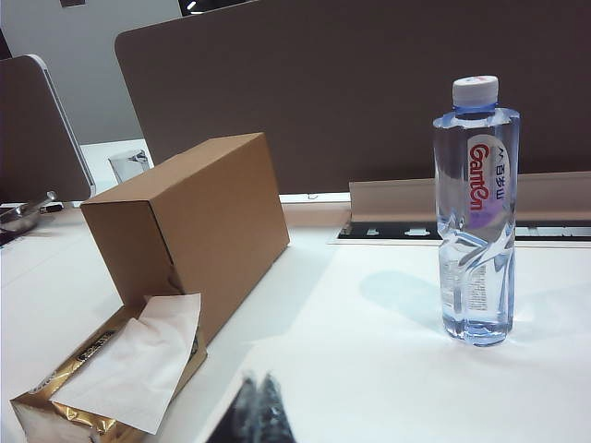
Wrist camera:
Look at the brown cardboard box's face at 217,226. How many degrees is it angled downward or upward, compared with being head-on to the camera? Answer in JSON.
{"direction": "down", "degrees": 1}

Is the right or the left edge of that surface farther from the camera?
the right edge

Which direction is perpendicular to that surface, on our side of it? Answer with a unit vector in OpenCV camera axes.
x=0.91, y=0.00, z=-0.43

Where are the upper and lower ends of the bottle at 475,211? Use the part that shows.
475,76 and 476,345

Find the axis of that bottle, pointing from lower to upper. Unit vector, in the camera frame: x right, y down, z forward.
x=-0.19, y=-0.88, z=-0.43

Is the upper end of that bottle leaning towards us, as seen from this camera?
yes

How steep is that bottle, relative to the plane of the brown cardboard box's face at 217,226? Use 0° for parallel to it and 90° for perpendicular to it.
1 degree

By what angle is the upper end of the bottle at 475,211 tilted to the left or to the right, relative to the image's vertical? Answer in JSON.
{"direction": "none", "degrees": 0}

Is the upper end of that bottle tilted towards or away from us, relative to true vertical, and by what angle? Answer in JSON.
{"direction": "towards", "degrees": 2}

